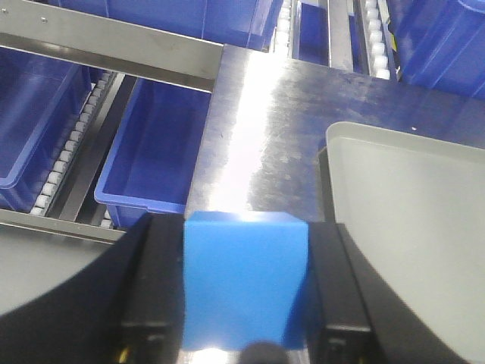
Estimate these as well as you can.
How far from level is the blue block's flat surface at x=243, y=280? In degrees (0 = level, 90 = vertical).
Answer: 52 degrees
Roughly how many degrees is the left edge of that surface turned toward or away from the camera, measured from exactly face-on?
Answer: 5 degrees toward
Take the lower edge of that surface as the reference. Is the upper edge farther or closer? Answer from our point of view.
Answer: closer
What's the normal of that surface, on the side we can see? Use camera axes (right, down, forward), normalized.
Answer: (0.08, 0.22, -0.97)
